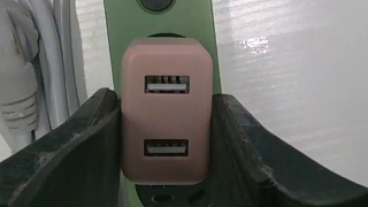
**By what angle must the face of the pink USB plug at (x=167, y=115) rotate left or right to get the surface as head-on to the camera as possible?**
Turn it 2° left

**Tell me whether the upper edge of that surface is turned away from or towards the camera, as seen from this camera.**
Towards the camera

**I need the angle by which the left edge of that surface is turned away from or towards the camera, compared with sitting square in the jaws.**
3° towards the camera

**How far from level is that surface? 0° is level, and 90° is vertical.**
6°

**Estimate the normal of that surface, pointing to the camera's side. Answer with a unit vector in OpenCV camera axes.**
(0.07, 0.19, -0.98)

